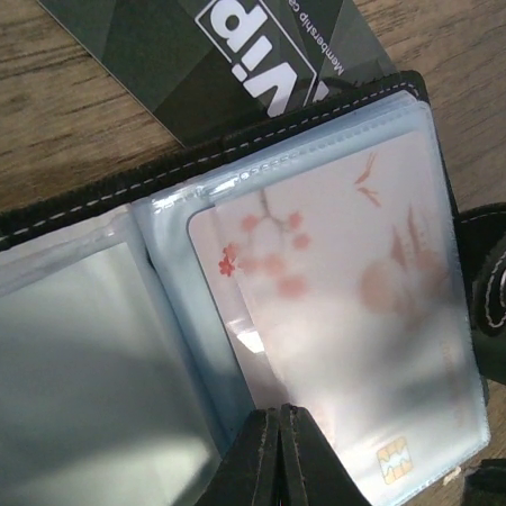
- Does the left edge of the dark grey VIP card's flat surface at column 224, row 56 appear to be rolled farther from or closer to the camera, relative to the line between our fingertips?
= Closer to the camera.
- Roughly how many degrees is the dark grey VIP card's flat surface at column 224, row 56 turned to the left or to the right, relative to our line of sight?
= 24° to the right.
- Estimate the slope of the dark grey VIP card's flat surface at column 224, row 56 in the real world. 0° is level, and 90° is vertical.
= 0°.
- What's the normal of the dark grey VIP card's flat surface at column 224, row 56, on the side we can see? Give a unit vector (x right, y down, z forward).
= x=0.44, y=0.08, z=-0.89
